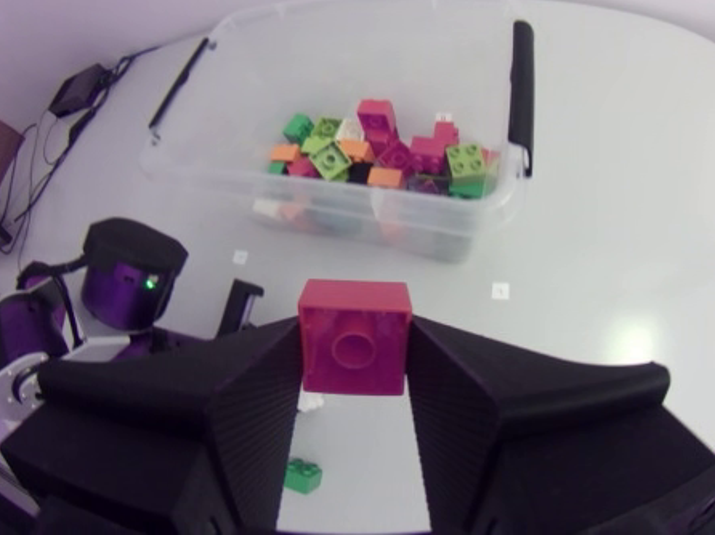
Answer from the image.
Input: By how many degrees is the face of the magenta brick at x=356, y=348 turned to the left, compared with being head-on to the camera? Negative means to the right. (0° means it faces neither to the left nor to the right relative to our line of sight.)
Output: 3
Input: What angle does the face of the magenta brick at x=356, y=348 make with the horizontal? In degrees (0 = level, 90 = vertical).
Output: 34 degrees
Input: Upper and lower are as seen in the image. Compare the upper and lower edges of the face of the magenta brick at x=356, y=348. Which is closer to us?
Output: Upper
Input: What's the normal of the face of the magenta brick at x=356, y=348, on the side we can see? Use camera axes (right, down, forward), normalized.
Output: (-0.05, 0.26, -0.96)
